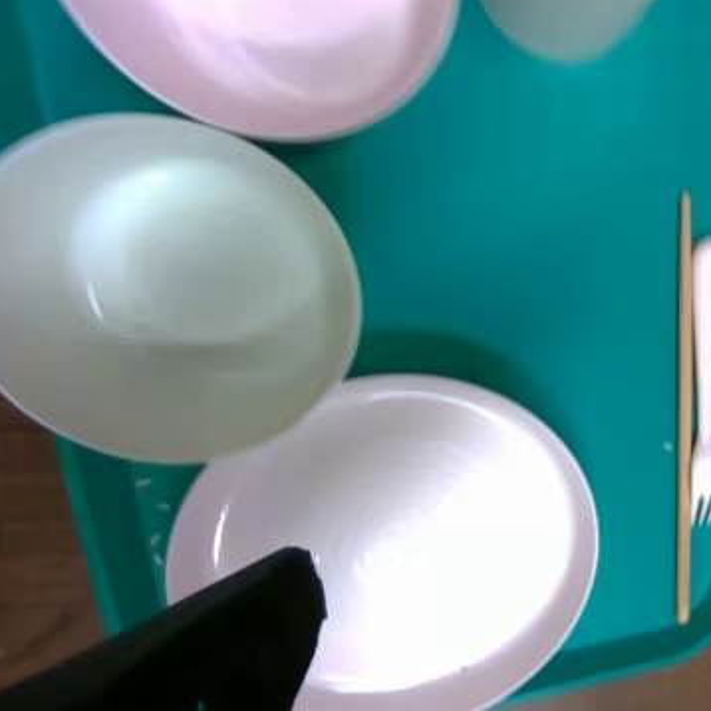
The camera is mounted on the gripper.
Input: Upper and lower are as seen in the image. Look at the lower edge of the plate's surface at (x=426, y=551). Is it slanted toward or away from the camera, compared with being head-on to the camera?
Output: Away
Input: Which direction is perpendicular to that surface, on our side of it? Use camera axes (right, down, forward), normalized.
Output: [-0.08, 0.25, -0.96]
